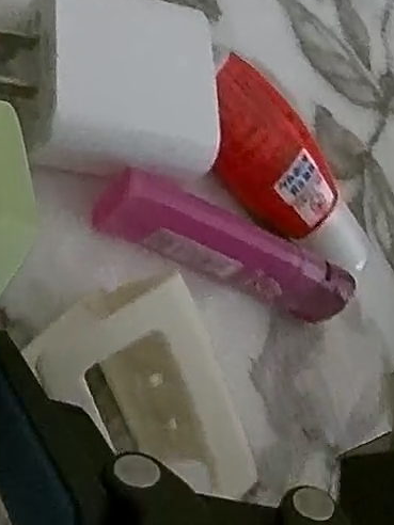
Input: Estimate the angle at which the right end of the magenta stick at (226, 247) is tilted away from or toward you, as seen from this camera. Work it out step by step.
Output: Ends: right (345, 311); left (103, 187)
Axis, left to right (right, down, forward): x=0.77, y=0.35, z=0.53
Result: Away by 36°.
